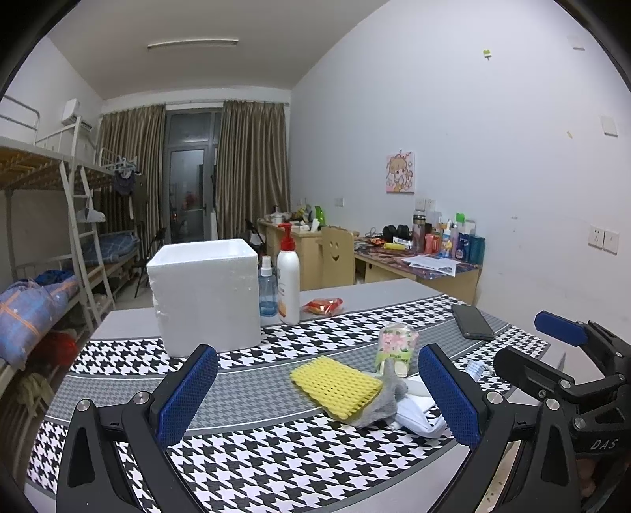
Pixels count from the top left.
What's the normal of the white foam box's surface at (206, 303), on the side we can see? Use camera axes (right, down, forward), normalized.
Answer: [0.43, 0.22, -0.88]
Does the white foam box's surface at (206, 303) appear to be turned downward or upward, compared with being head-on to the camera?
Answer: down
